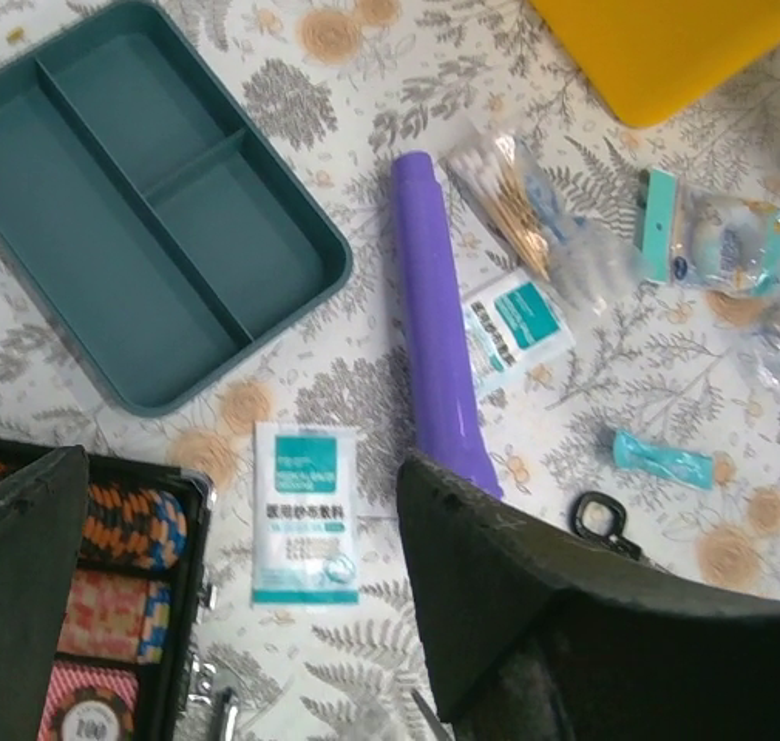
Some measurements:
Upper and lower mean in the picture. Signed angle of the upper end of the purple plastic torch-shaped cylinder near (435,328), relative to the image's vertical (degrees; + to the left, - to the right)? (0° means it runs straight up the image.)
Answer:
8
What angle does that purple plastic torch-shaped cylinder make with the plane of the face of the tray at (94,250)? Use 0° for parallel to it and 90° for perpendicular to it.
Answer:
4 degrees
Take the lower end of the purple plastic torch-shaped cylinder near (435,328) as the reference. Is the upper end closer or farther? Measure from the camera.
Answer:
farther
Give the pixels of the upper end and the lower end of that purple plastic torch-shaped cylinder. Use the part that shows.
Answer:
(409,152) and (460,501)
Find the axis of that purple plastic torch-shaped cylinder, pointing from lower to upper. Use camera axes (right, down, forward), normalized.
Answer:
(-0.12, -0.97, 0.21)
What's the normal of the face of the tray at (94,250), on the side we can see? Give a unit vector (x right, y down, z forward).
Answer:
(0.32, -0.18, -0.93)
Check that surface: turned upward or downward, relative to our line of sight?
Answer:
up
